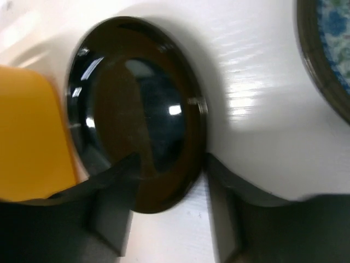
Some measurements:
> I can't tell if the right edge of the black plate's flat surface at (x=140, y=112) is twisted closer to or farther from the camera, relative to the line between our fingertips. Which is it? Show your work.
Normal (right, down, forward): (-0.57, 0.19, -0.80)
Line between the fingertips: (1.00, 0.00, -0.03)
Result: Closer.
